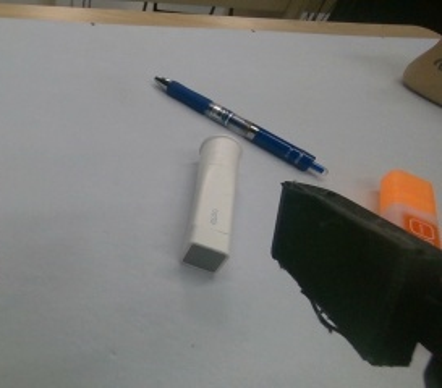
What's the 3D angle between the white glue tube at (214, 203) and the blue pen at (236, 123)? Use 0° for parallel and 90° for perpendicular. 64 degrees
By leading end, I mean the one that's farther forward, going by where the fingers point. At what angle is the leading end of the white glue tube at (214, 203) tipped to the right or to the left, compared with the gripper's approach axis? 21 degrees to the right
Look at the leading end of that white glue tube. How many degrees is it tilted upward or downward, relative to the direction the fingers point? 29 degrees upward
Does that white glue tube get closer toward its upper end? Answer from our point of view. no
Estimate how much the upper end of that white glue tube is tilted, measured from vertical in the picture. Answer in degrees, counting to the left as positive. -8
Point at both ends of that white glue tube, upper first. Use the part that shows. (223, 136) and (204, 269)
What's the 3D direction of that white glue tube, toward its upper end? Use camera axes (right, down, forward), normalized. [0.08, -0.69, 0.72]
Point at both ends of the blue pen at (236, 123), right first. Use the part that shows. (326, 173) and (155, 78)
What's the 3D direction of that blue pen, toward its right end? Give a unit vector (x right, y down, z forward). [0.81, 0.56, -0.15]
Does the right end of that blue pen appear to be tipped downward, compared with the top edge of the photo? yes
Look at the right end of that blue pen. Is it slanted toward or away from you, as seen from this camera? toward me
